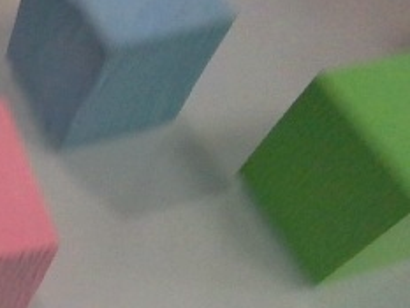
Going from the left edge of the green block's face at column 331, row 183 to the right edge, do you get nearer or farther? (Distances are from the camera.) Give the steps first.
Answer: Normal (right, down, forward): (-0.79, 0.18, -0.58)
Result: Nearer
